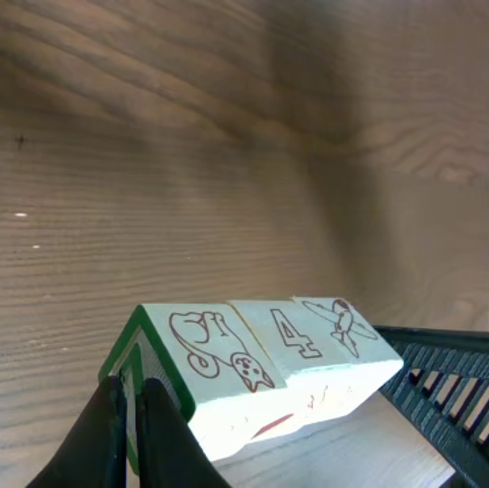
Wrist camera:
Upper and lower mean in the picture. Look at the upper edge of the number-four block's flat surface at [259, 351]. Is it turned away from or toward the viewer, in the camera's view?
Away from the viewer.
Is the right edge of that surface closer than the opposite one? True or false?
False.
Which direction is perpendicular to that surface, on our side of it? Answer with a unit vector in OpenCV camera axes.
[0.48, -0.77, -0.43]
